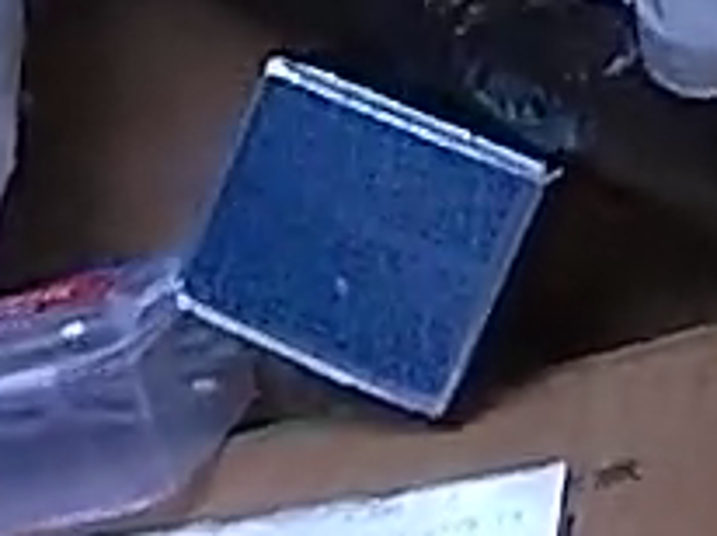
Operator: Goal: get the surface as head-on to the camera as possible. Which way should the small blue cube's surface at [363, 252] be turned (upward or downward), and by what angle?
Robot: turn it upward by 8°
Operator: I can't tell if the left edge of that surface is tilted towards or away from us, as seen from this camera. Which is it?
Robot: away from us
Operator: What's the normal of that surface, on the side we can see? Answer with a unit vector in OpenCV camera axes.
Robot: x=-0.26, y=0.15, z=-0.95
